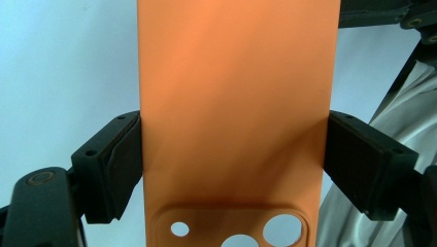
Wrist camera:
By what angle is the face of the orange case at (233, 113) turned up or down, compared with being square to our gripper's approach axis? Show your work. Normal (right, down, forward): x=0.02, y=0.15, z=-0.99
Fingers: x=0.00, y=-0.30, z=0.95
Result: 9 degrees up
